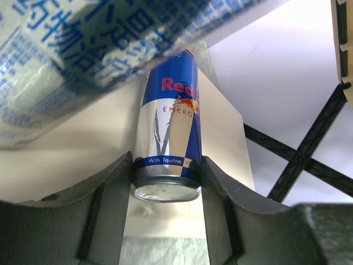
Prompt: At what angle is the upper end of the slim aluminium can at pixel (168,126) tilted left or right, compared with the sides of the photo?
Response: 3 degrees right

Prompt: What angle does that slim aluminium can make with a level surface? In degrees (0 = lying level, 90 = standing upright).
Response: 1 degree

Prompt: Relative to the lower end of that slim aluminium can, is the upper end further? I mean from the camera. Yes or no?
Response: Yes

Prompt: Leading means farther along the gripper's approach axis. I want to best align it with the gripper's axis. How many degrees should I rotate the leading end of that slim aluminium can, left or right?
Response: Turn it 1 degree left

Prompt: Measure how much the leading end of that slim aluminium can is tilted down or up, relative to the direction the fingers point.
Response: 9 degrees up

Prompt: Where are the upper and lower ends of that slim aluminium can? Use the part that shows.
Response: (172,49) and (164,202)

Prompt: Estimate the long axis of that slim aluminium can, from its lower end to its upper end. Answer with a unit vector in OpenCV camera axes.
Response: x=0.02, y=-0.86, z=0.51

